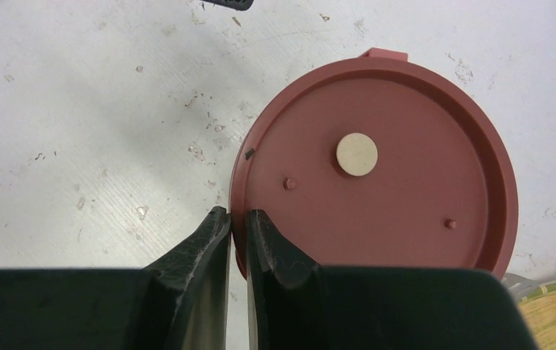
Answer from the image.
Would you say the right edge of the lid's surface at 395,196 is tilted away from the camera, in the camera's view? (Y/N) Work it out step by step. Normal (right, down, forward): (0.15, -0.02, -0.99)
Result: Y
